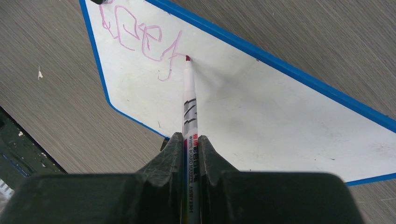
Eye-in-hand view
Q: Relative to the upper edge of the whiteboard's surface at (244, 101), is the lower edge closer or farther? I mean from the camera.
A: farther
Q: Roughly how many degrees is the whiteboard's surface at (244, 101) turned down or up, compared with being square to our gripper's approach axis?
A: 5 degrees down
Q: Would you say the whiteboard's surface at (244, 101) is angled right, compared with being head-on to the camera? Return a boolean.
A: false
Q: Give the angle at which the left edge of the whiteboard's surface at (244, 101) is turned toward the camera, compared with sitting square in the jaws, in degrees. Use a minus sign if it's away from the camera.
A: -24
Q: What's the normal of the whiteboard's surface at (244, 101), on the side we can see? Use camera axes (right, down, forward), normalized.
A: [-0.40, 0.74, -0.54]
